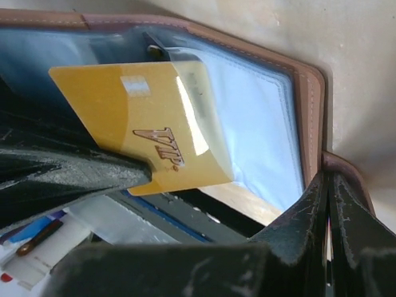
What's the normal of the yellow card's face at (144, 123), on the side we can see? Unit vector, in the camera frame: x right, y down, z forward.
x=-0.14, y=0.77, z=-0.62

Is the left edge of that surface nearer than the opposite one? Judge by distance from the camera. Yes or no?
no

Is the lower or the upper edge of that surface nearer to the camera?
the upper edge

